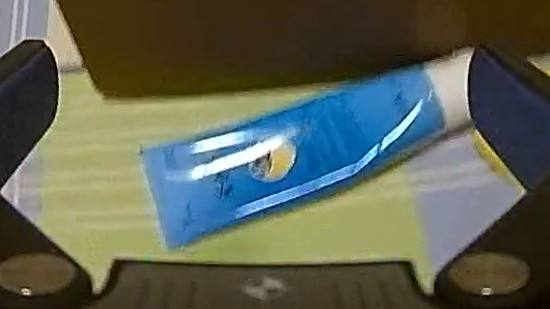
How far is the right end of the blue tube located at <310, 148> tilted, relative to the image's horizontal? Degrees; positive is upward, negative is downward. 21
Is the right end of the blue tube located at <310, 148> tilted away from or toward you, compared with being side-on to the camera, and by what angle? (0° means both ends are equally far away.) Toward me by 3 deg.
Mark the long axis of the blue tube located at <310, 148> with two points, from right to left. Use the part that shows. <467, 83> and <149, 203>
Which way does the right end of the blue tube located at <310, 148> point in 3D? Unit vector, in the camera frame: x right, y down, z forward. (0.93, -0.35, -0.09)
